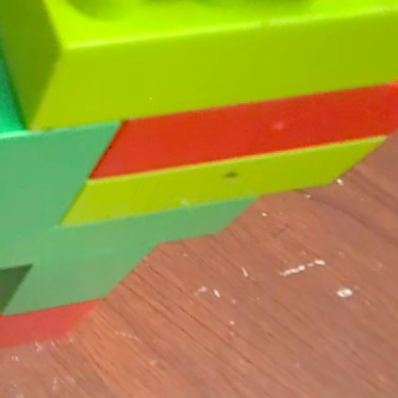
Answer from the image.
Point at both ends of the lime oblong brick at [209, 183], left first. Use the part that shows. [61, 207] and [389, 153]
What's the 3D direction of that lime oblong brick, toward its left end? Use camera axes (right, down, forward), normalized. [-0.88, 0.18, -0.44]
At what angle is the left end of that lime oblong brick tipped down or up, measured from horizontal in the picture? 9° down
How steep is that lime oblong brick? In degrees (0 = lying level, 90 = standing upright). 5°
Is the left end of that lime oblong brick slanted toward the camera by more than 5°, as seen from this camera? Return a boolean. True
